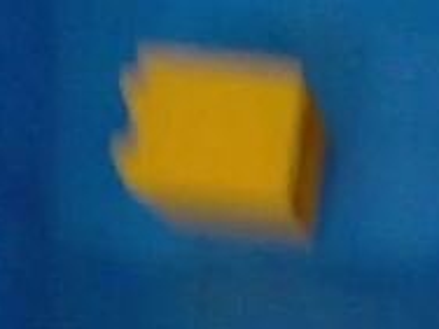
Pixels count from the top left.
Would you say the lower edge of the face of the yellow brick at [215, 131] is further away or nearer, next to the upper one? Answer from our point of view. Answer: nearer
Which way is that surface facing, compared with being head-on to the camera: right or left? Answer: left
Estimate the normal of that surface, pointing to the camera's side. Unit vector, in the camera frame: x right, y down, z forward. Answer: [-0.26, -0.32, -0.91]
